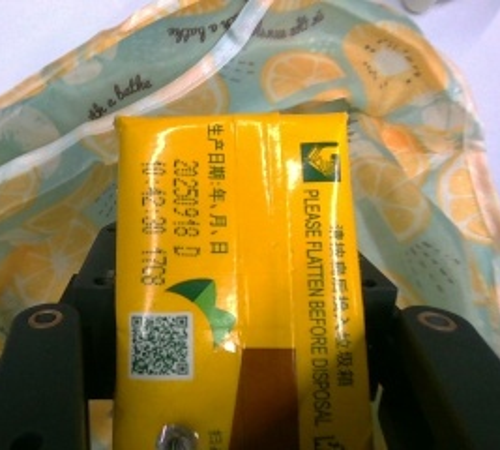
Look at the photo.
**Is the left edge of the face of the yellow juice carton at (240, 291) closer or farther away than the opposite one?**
Closer.

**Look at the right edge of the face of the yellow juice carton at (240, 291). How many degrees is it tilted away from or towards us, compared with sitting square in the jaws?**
Away from us by 1°.

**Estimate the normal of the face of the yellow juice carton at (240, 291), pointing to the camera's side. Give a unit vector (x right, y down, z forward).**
(0.18, -0.18, -0.97)

